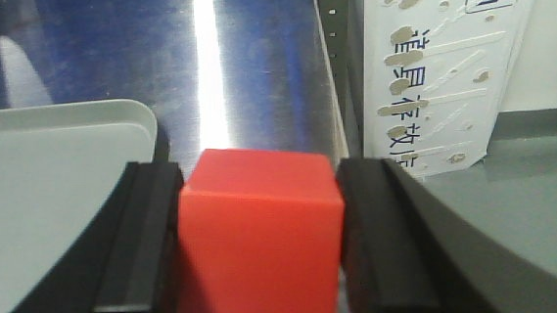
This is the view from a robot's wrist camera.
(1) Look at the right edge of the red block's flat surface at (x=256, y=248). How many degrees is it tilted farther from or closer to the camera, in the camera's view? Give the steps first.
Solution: Normal (right, down, forward): (0.06, 0.33, -0.94)
Result: Farther from the camera by 1 degree
